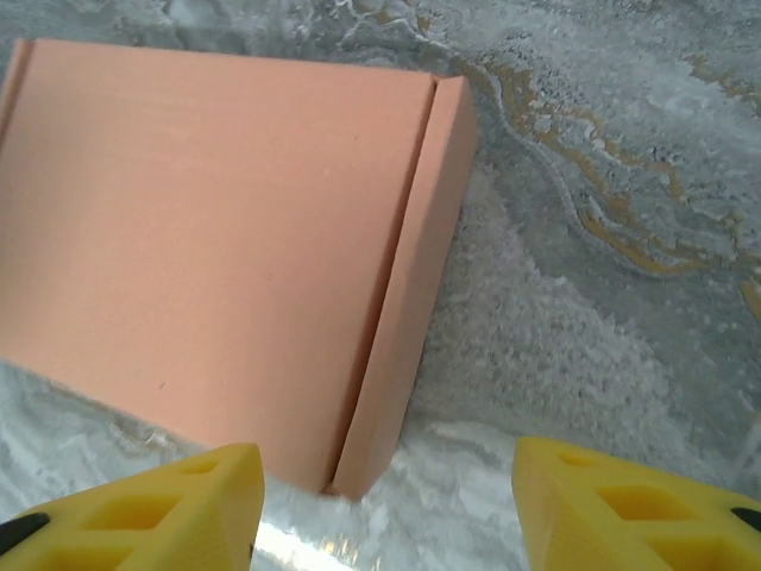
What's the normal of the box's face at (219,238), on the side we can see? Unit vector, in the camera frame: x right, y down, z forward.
[-0.29, -0.13, -0.95]
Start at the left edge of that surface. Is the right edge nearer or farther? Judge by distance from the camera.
nearer
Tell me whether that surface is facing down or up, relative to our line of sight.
up
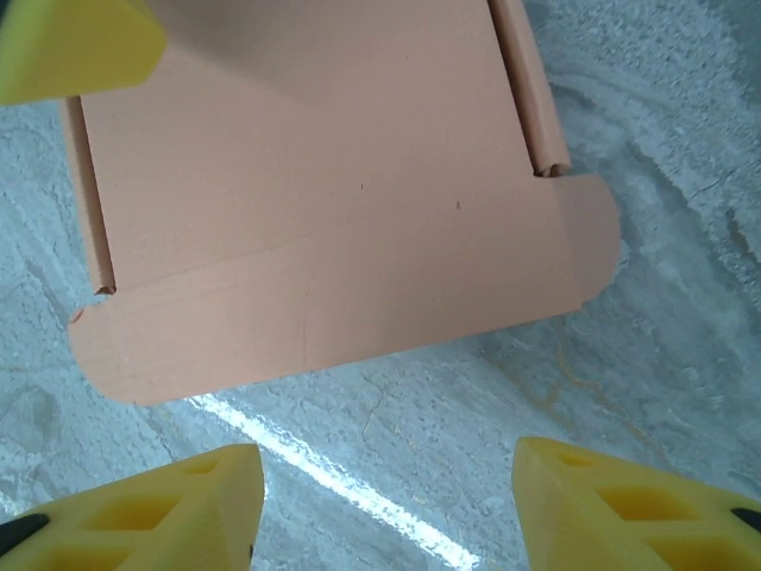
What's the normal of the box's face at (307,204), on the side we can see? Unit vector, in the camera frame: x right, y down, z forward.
[-0.18, -0.02, -0.98]
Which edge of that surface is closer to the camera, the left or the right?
the right edge
